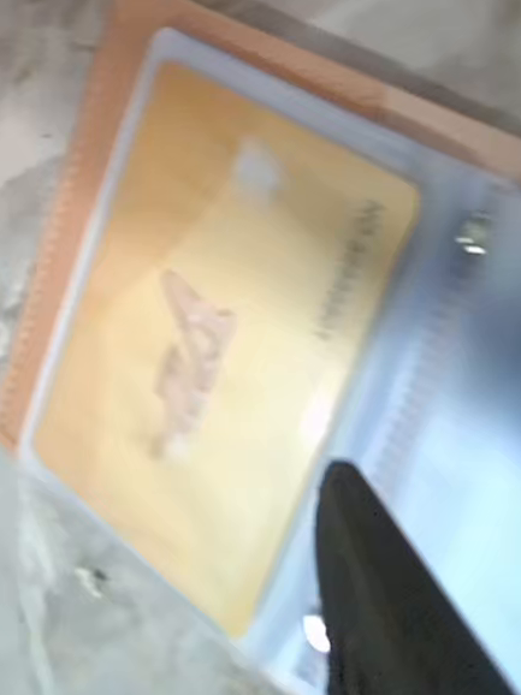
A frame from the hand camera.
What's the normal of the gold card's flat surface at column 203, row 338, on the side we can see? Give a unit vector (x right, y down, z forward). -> x=-0.43, y=0.25, z=-0.87
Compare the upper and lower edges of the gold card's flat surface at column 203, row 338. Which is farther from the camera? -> Lower
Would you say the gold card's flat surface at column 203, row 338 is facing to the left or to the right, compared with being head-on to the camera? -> Left
